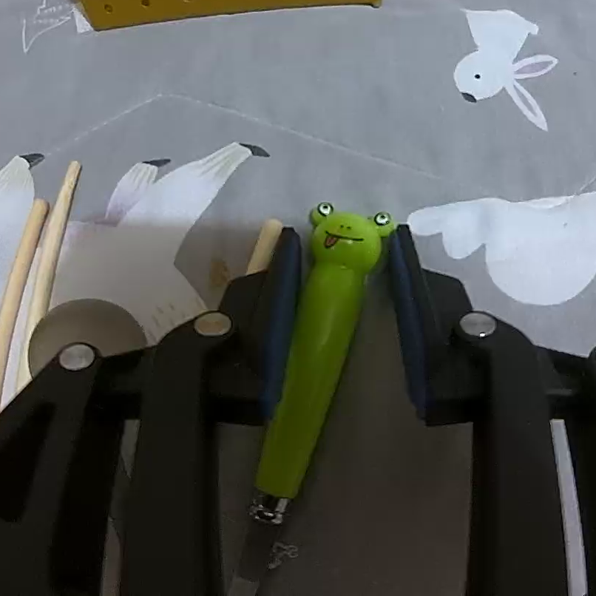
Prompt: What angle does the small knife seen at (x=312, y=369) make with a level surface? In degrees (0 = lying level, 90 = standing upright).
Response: 8 deg

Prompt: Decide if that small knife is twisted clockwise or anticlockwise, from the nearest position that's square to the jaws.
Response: Clockwise

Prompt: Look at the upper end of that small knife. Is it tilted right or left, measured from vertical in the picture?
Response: Right

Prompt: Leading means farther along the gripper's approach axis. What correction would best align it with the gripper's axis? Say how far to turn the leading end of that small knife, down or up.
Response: Turn it 45 deg down

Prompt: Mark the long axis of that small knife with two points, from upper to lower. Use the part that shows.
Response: (x=357, y=206) and (x=265, y=526)

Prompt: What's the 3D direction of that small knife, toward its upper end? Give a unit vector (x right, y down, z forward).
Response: x=0.28, y=-0.95, z=0.11

